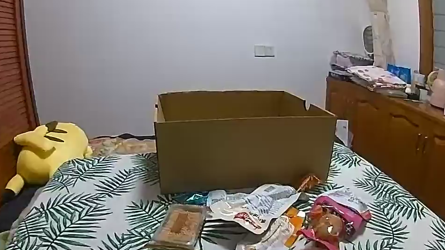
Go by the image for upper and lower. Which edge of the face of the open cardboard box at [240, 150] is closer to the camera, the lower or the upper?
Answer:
The upper edge
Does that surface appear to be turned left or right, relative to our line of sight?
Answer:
Right
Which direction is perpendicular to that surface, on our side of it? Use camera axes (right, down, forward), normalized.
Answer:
x=0.21, y=0.32, z=-0.92
